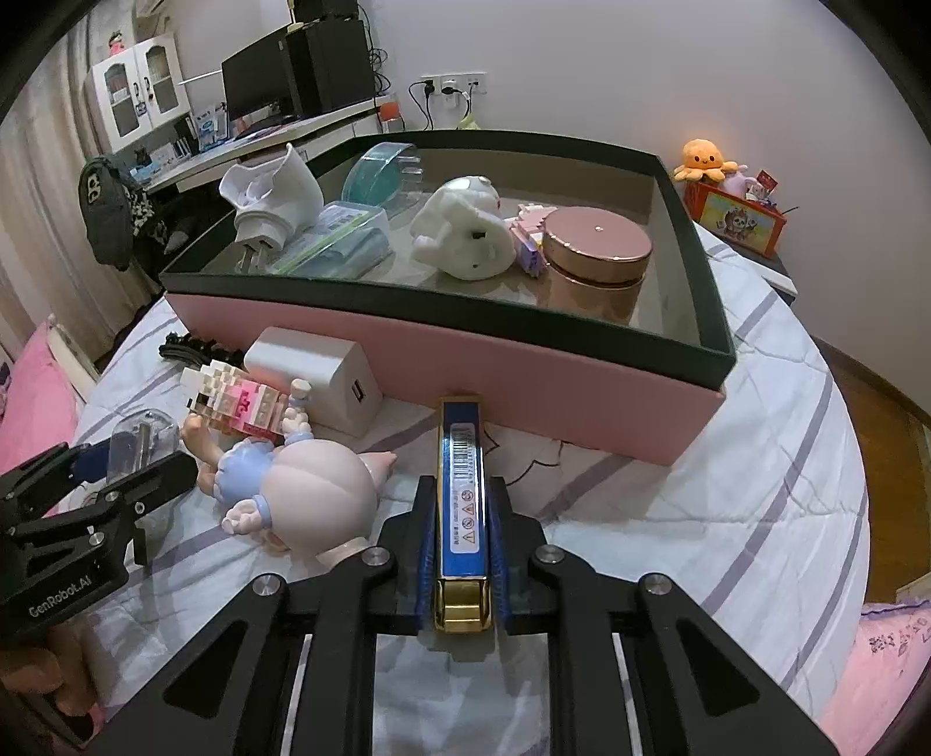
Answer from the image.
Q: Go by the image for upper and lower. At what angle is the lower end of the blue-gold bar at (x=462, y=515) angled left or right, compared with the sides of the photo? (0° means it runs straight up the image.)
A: 1° right
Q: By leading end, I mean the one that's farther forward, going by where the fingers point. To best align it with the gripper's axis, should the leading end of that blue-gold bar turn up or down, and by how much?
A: turn it 39° down
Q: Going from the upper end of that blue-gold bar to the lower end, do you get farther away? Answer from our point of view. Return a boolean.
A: false
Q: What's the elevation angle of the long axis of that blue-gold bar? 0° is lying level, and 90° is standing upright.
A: 2°
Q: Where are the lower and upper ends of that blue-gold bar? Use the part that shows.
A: (x=463, y=632) and (x=460, y=396)
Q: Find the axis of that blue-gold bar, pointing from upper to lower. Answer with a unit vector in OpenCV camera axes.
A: x=0.02, y=0.77, z=-0.64
